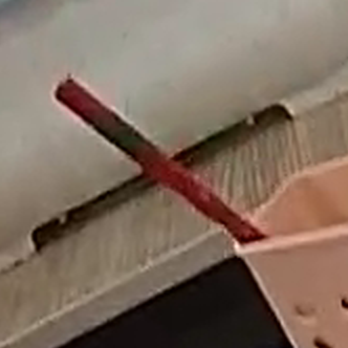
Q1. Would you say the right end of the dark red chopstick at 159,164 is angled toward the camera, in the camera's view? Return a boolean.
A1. false

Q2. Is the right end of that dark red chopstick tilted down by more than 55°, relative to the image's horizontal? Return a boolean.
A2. false

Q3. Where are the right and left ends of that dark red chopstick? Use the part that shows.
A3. 263,245 and 57,83

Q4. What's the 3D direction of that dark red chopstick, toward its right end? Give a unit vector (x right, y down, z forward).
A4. [0.78, 0.59, 0.19]

